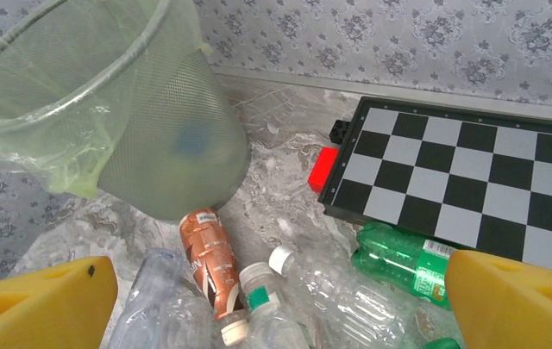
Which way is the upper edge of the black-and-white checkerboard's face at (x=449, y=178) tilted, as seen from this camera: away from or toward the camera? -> Away from the camera
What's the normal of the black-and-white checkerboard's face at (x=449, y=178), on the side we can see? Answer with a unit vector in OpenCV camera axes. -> [-0.31, -0.49, -0.81]
